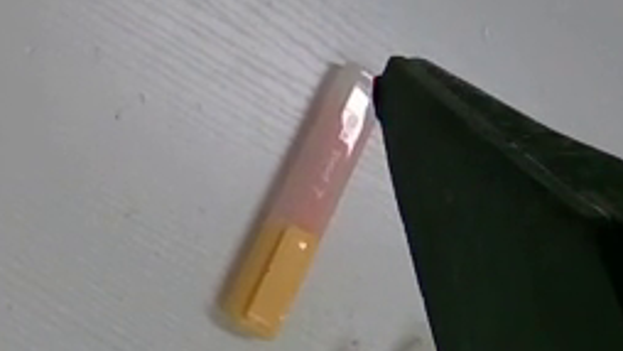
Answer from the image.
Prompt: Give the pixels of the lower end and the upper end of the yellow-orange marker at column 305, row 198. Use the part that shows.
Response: column 245, row 333 and column 363, row 67

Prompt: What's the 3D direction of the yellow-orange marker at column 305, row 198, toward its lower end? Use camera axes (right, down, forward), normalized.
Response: x=-0.41, y=0.88, z=-0.24

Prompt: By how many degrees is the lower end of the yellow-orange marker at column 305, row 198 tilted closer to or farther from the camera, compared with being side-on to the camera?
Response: 13° closer to the camera

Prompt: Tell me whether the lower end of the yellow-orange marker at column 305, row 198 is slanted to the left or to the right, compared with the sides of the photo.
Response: to the left

